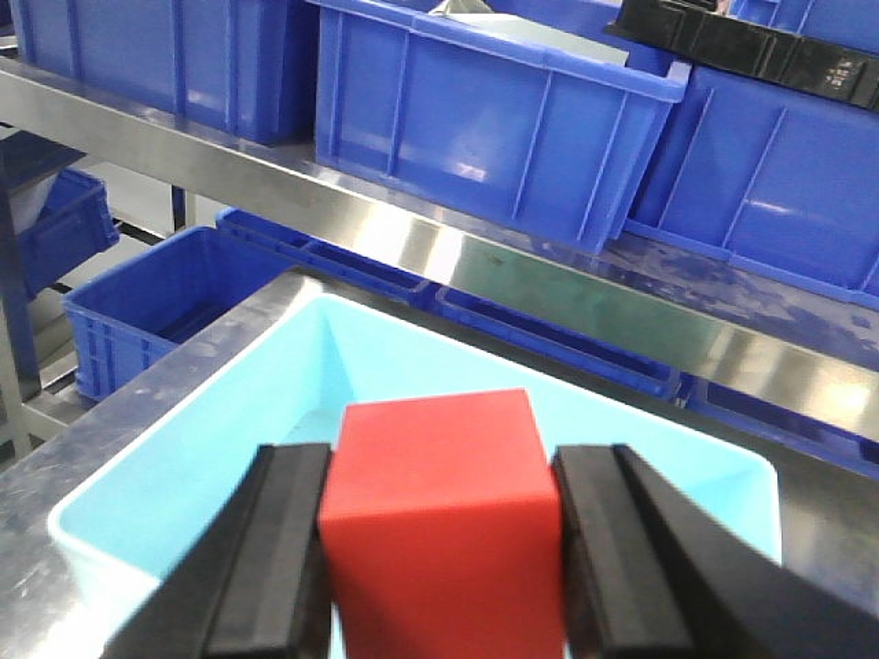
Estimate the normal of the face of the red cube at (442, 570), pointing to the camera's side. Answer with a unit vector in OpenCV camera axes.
(0.07, 0.41, -0.91)
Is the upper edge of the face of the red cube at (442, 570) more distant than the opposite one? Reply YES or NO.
NO
